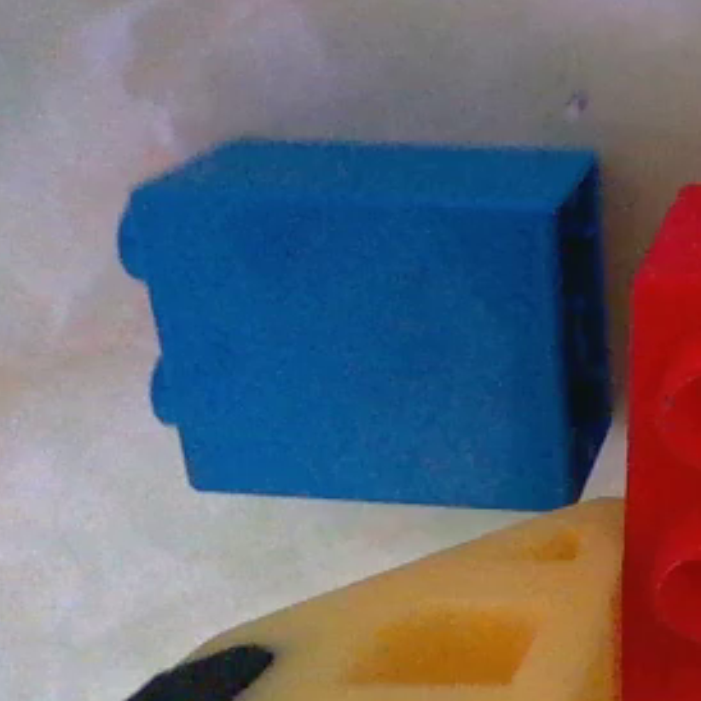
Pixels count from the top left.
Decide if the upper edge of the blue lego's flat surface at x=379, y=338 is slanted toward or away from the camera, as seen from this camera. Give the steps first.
Normal (right, down, forward): x=-0.43, y=0.46, z=-0.78
Result: toward the camera

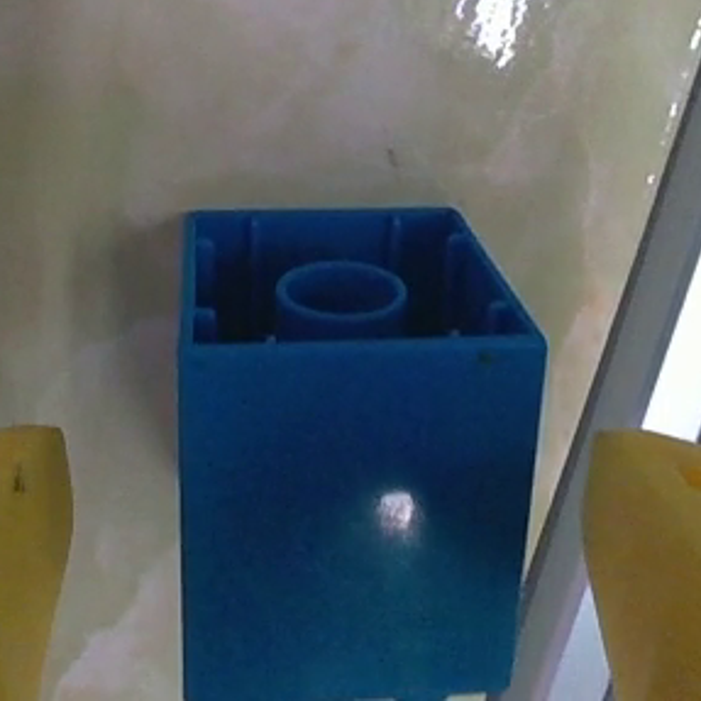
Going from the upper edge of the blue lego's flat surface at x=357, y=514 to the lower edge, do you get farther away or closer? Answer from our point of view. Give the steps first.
Normal (right, down, forward): x=0.17, y=0.45, z=-0.88
Result: farther away

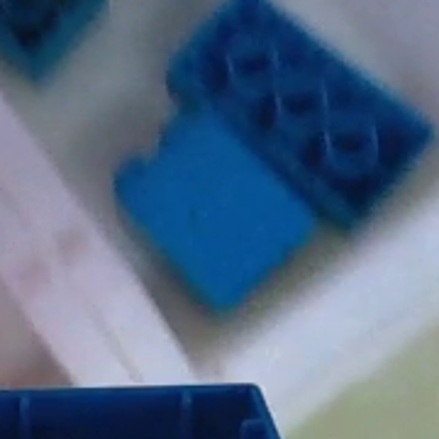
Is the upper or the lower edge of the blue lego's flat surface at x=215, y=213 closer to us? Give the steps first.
Normal (right, down, forward): x=0.06, y=-0.22, z=-0.97
Result: the lower edge

